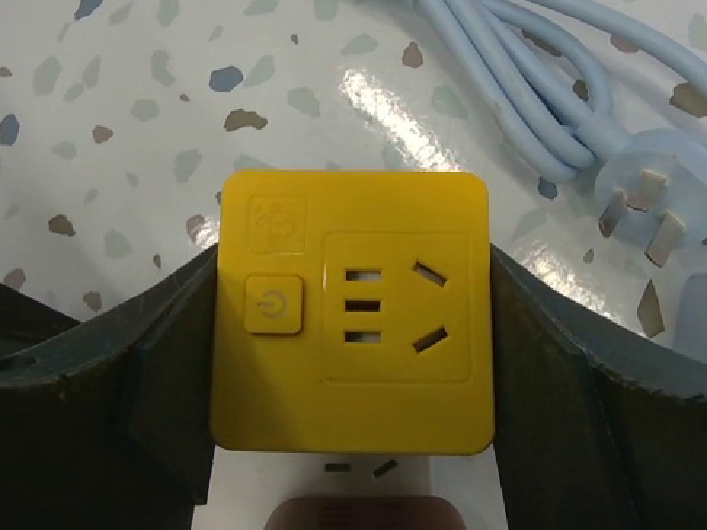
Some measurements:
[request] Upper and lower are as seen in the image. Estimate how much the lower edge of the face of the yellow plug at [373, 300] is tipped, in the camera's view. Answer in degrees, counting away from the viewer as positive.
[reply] -4
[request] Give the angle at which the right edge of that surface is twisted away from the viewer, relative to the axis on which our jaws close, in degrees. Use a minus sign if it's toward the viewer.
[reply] 0
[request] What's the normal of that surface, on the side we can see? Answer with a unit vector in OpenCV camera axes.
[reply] [-0.02, -0.13, -0.99]
